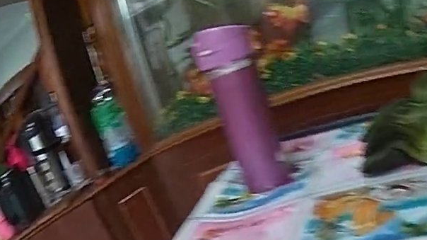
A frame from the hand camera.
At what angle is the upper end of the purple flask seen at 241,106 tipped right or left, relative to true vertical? 0°
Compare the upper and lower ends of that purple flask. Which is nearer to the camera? upper
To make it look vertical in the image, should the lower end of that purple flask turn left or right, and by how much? turn it left by 18°
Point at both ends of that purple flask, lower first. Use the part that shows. 270,189 and 216,24
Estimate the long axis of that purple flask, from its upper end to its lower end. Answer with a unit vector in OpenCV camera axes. x=0.38, y=0.91, z=0.14
